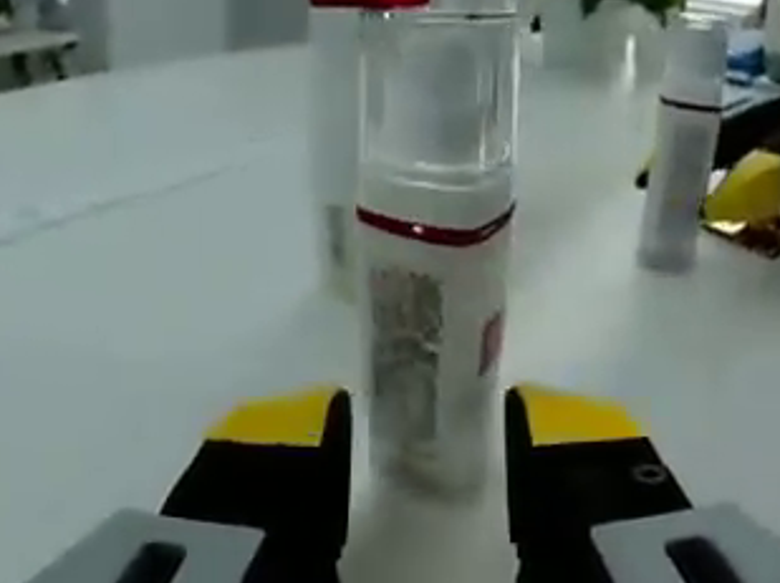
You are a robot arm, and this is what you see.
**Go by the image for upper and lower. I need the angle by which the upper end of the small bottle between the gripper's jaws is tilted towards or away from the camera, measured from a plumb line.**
away by 3 degrees

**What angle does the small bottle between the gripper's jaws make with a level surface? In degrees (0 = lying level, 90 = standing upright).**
87 degrees

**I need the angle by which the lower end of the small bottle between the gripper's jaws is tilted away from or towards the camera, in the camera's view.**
away by 32 degrees

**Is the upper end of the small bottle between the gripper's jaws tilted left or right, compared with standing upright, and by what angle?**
left by 1 degree

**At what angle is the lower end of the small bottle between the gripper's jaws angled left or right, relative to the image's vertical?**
left by 1 degree

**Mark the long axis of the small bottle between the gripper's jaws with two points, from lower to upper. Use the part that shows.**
column 430, row 495 and column 439, row 13

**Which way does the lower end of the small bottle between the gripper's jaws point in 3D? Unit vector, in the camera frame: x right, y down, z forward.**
x=0.02, y=0.87, z=0.50

